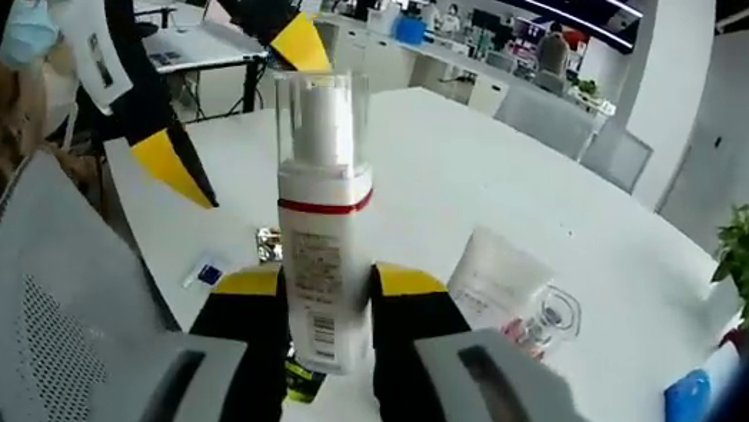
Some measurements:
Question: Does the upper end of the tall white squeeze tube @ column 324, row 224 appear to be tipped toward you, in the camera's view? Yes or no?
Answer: yes

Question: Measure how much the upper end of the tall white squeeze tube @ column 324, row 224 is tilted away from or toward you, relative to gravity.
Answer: 16 degrees away from me

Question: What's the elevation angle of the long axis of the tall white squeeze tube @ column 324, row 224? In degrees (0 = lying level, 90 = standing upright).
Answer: 67 degrees

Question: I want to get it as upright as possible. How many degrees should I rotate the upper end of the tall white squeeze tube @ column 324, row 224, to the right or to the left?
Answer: turn it 17 degrees to the right

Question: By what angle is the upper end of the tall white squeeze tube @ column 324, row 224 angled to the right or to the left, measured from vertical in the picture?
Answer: 3 degrees to the left

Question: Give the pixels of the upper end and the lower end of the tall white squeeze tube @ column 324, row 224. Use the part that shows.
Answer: column 318, row 72 and column 333, row 374

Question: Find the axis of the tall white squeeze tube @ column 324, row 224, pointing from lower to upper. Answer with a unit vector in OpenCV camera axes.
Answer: x=0.00, y=-0.93, z=-0.37

